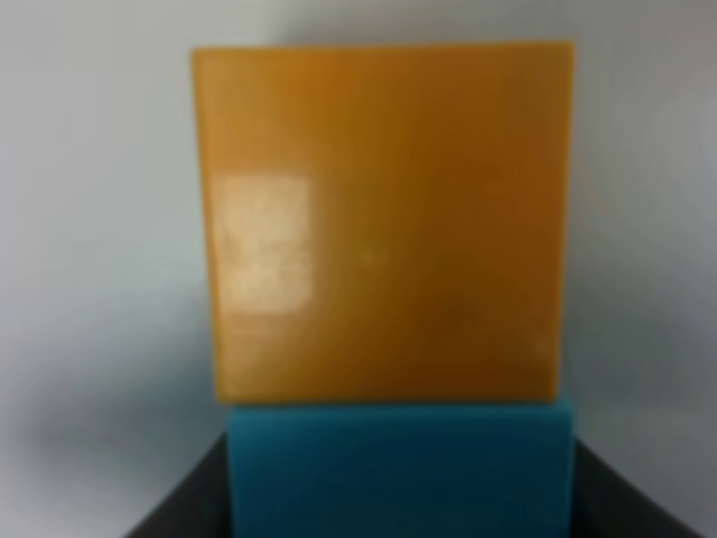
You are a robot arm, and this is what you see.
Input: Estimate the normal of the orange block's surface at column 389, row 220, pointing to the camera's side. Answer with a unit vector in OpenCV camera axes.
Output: (-0.03, 0.21, -0.98)
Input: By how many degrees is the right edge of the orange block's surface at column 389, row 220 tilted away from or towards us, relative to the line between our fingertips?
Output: Towards by 2°
